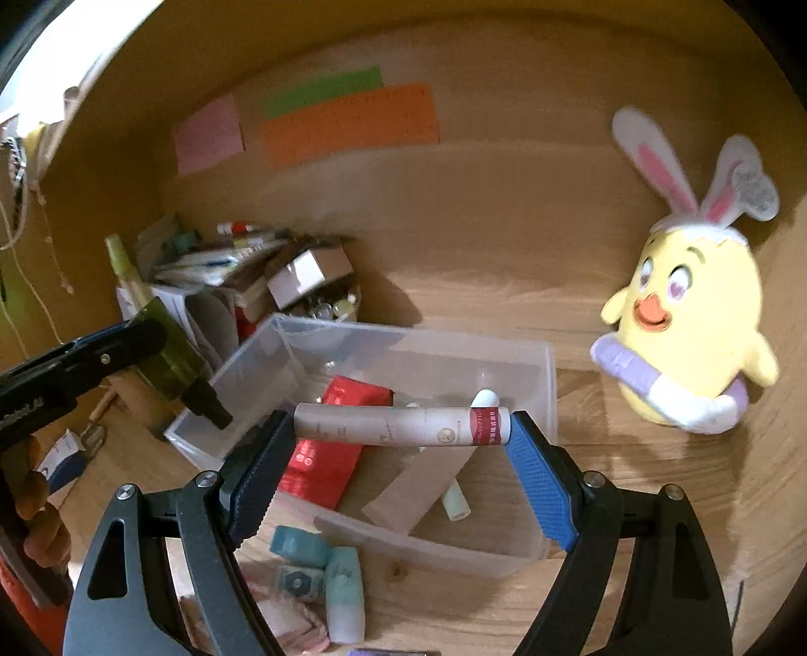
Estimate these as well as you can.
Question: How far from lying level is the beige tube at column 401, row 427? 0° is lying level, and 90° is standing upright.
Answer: 7°

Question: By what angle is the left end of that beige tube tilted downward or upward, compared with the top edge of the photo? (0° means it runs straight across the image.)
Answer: 1° up

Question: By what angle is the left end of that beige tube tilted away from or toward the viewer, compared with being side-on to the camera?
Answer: 2° away

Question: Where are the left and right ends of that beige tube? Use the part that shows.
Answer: column 293, row 421 and column 509, row 425

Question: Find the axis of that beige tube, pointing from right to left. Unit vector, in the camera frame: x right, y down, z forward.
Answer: (-1.00, -0.01, 0.03)

